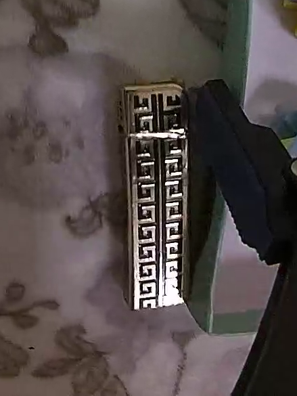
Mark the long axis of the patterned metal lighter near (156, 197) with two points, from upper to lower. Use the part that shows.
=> (150, 84) and (159, 308)
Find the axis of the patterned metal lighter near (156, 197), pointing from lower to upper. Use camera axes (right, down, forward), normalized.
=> [-0.06, -0.95, -0.32]
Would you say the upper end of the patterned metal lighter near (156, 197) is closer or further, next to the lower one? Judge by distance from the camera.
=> Closer.
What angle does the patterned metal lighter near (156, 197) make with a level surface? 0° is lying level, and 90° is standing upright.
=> 0 deg.
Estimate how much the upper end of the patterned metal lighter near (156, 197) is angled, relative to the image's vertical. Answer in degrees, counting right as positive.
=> -2
